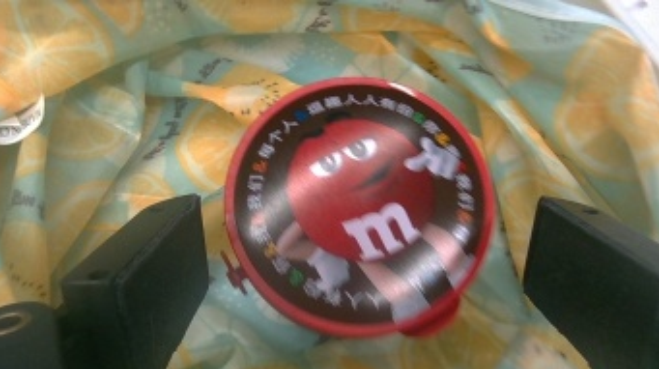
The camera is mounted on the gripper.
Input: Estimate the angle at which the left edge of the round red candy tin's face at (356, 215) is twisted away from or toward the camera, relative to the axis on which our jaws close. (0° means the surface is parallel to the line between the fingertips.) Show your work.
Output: Normal (right, down, forward): x=0.00, y=-0.32, z=-0.95
Line between the fingertips: x=1.00, y=0.00, z=-0.02
Result: 1 deg toward the camera
